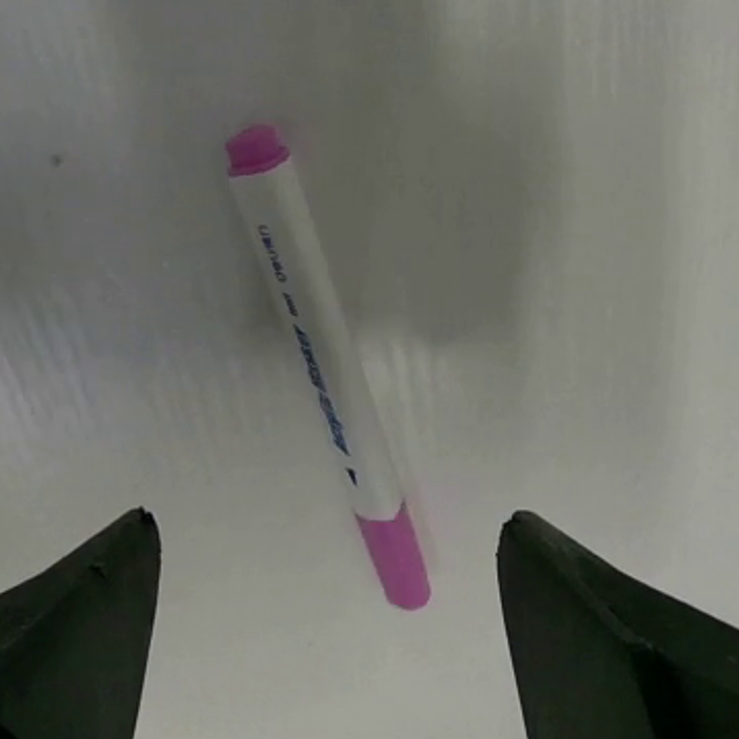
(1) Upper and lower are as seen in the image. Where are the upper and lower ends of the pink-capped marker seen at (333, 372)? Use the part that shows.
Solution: (246, 129) and (418, 607)
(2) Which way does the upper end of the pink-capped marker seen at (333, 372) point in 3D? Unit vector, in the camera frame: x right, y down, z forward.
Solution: x=-0.29, y=-0.86, z=-0.42
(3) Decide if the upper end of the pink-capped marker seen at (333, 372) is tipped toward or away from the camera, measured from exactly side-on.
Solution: Toward.
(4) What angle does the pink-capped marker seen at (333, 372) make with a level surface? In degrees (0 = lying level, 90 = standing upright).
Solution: 0 degrees.
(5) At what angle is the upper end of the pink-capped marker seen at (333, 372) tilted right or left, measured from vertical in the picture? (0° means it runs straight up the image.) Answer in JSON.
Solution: {"direction": "left", "degrees": 20}
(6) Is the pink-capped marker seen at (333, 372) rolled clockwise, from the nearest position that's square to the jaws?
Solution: No.
